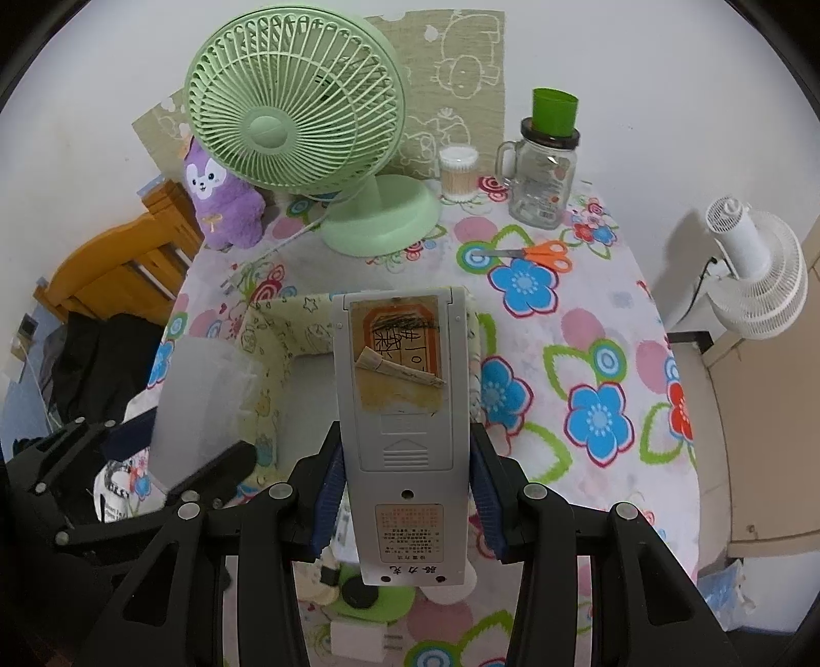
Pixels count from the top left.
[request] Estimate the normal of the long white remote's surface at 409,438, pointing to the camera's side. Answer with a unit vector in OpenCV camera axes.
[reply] (-0.07, 0.01, -1.00)
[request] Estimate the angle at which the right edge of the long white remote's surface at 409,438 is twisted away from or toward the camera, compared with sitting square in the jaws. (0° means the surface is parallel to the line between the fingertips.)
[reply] 4° toward the camera
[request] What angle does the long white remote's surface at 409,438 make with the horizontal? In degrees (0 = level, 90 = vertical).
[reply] 31°
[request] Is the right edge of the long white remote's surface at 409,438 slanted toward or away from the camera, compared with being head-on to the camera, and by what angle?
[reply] 4° toward the camera
